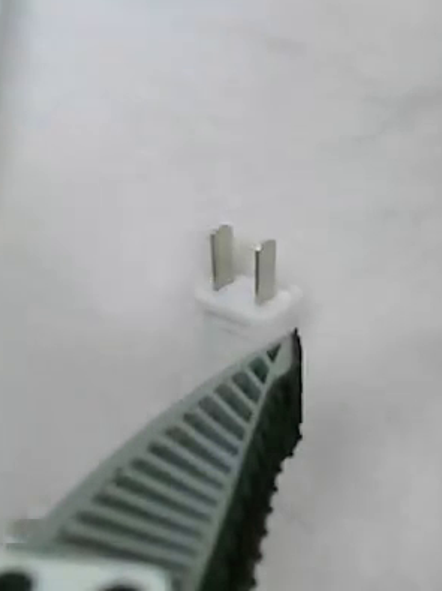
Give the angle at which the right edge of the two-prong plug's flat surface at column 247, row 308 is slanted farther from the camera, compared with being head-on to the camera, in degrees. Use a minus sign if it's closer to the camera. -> -12
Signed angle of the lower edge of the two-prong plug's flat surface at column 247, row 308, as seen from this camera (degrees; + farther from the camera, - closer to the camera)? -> 21
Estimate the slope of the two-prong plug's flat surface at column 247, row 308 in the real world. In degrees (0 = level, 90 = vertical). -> 3°
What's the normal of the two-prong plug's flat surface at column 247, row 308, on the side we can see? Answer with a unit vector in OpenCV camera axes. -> (-0.23, 0.33, -0.92)
